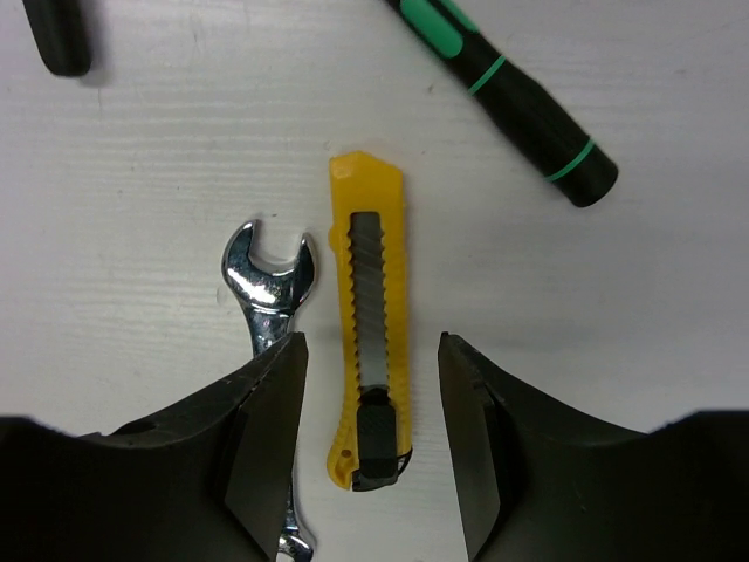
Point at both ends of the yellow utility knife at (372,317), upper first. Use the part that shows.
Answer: (365,152) and (379,490)
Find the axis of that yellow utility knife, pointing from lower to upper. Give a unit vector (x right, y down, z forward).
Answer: x=-0.04, y=-0.95, z=-0.32
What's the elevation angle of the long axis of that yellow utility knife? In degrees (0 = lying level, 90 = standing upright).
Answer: 1 degree
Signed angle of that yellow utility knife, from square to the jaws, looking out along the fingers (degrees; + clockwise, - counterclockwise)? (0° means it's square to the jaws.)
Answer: -2
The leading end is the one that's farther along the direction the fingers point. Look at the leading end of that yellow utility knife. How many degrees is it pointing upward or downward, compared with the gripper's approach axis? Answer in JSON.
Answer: {"direction": "up", "degrees": 59}
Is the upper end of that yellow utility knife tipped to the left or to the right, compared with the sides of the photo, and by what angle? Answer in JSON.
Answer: {"direction": "left", "degrees": 2}
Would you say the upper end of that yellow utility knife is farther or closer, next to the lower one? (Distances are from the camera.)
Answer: closer
